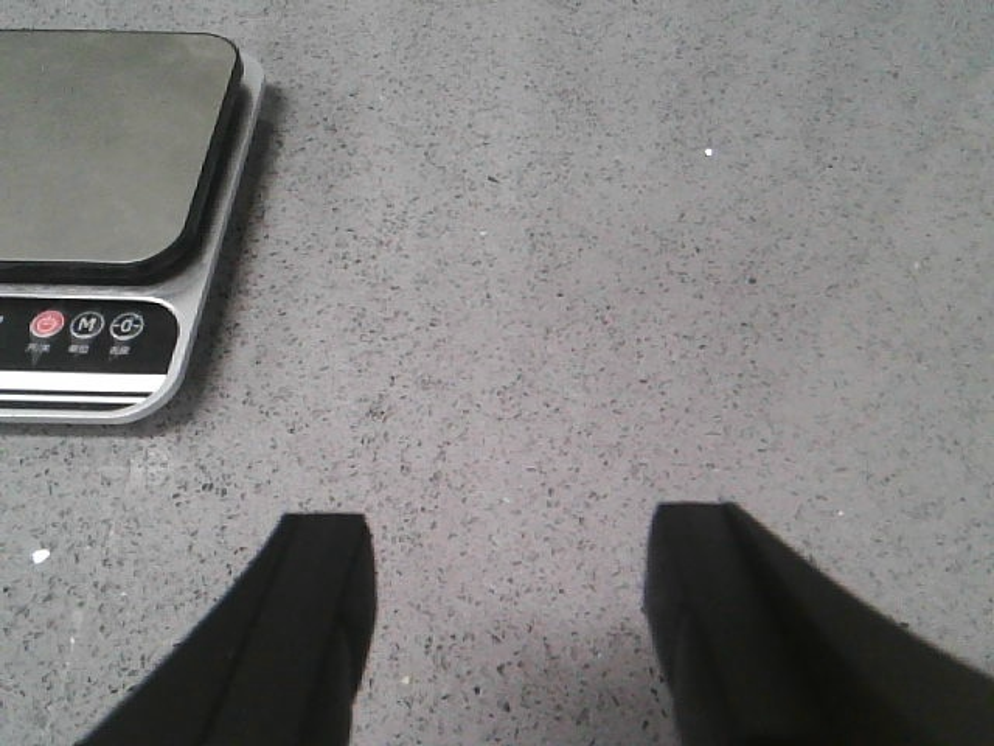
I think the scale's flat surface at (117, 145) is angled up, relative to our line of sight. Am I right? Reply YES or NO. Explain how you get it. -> Normal (right, down, forward): (0.03, -0.53, -0.85)
Result: YES
